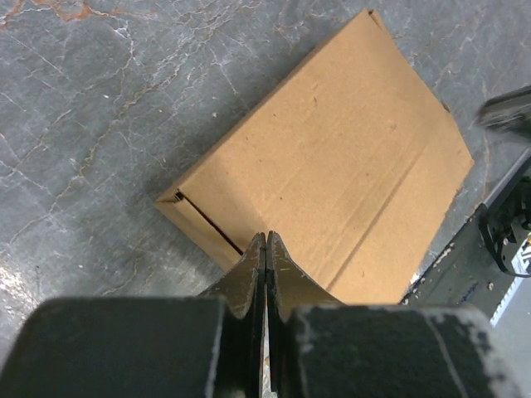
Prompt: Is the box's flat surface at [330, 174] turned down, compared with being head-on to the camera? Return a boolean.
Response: False

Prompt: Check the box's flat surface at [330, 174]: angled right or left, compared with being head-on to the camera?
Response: Right.

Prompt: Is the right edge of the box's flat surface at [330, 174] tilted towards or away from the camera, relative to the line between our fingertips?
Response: Away.

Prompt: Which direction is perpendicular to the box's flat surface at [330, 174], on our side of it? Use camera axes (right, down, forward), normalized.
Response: (0.40, -0.14, -0.91)

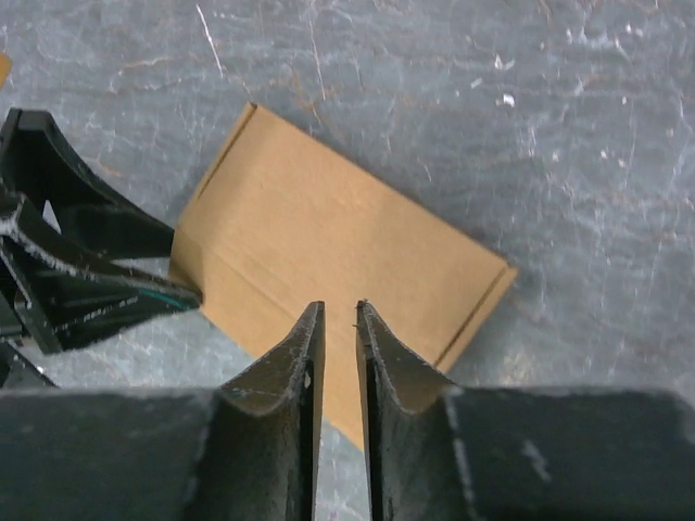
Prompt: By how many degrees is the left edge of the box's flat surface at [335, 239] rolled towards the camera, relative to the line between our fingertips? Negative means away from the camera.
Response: -17

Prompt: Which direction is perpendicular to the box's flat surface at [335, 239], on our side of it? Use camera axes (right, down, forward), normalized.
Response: (-0.28, -0.10, -0.96)

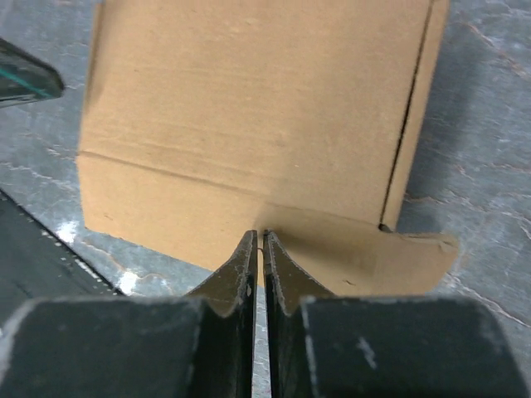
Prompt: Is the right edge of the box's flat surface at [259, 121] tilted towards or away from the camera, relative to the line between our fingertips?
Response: Towards.

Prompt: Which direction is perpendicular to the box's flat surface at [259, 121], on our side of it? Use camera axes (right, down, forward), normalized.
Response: (-0.37, 0.03, -0.93)

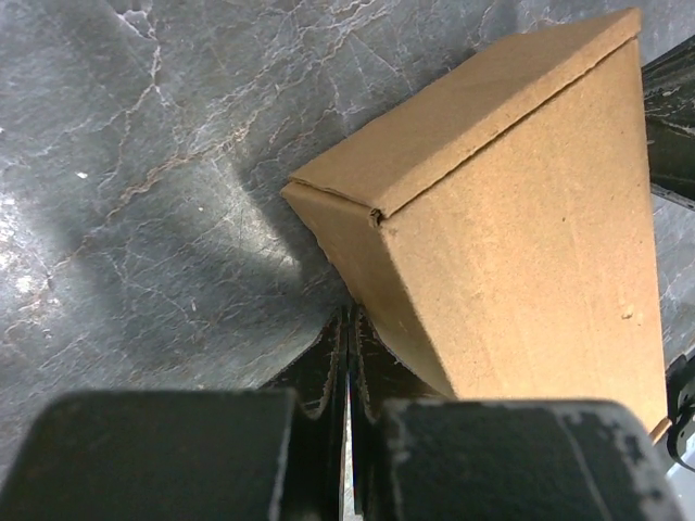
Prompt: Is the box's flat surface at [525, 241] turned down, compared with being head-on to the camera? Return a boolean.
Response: True

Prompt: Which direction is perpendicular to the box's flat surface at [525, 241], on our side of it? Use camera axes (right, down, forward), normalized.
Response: (0.47, 0.27, -0.84)

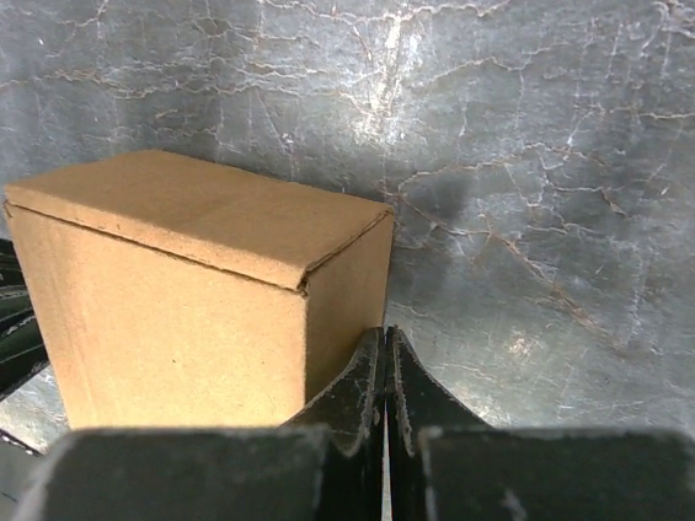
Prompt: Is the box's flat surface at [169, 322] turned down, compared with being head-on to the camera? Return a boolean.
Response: True

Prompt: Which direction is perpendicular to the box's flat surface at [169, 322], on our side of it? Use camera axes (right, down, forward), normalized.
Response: (-0.42, 0.38, -0.82)

